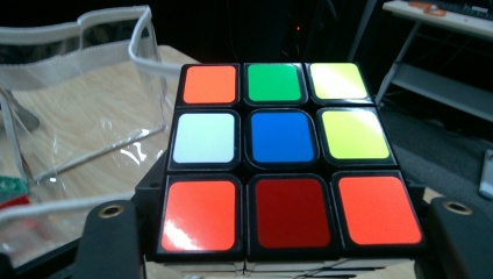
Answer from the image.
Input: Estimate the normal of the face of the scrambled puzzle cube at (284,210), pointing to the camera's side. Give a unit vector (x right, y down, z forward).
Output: x=0.00, y=-0.53, z=-0.85
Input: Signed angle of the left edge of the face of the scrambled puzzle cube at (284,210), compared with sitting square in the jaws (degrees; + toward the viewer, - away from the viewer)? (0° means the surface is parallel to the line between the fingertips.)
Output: -1
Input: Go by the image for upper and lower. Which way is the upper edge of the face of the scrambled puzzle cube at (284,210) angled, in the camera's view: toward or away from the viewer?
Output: Away
